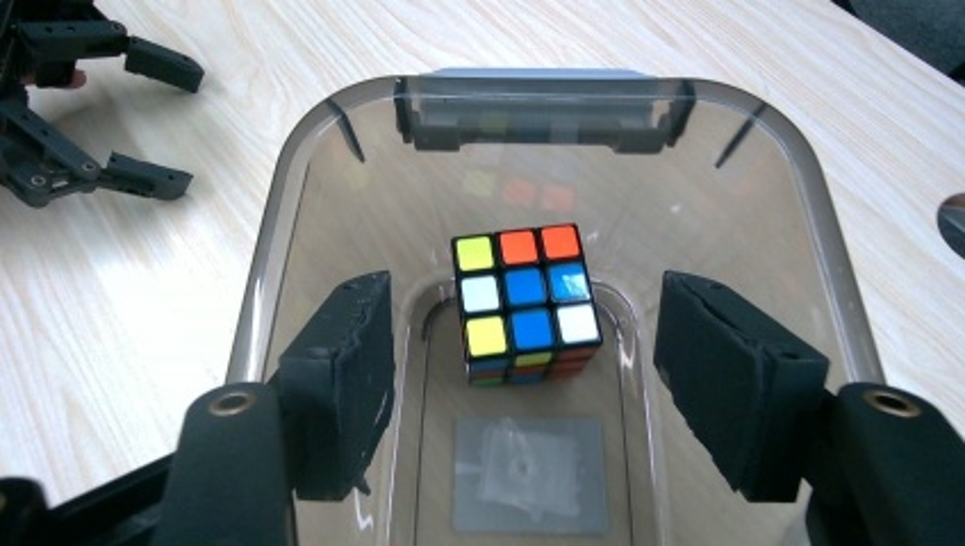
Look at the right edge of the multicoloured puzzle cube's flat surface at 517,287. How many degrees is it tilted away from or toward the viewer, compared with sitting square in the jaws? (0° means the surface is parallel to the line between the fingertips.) Toward by 1°.
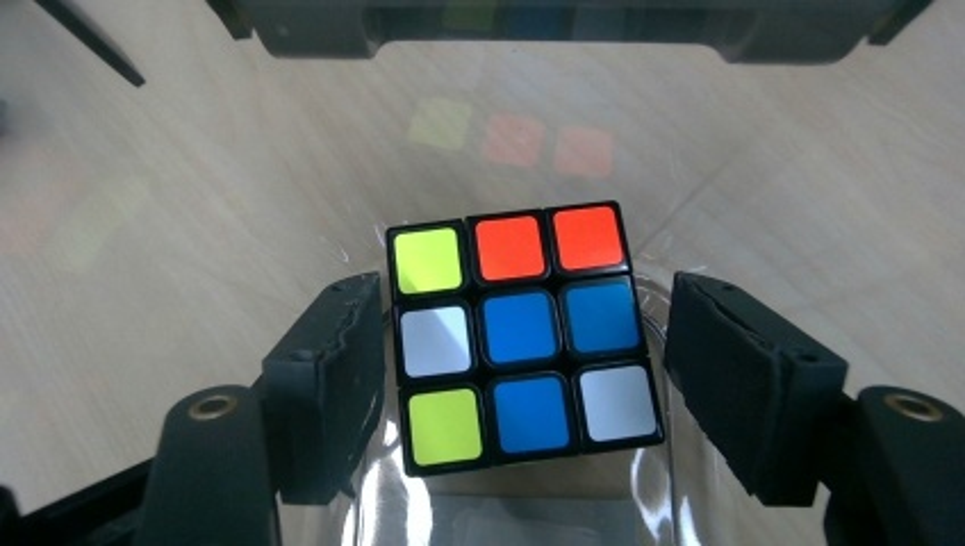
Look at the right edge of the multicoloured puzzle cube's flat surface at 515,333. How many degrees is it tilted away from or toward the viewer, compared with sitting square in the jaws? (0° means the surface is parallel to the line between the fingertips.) Toward by 2°.
